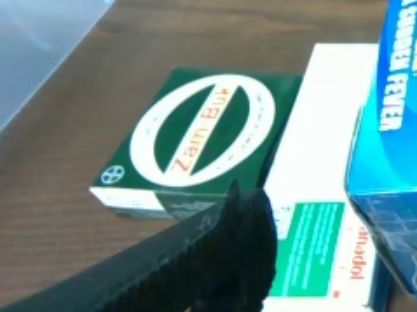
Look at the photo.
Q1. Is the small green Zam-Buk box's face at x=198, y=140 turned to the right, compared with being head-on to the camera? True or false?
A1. false

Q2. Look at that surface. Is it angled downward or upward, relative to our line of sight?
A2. up

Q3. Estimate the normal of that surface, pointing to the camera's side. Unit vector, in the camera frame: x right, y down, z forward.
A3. [-0.37, -0.54, -0.76]

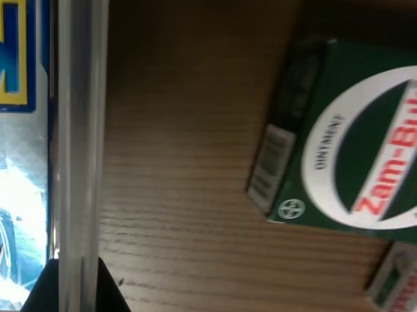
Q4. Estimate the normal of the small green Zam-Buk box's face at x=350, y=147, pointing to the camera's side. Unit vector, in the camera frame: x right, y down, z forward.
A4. [0.23, 0.28, -0.93]

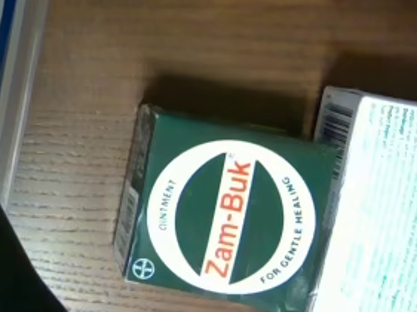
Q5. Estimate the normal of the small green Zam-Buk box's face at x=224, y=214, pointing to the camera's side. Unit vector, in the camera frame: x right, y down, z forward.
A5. [0.31, 0.25, -0.92]

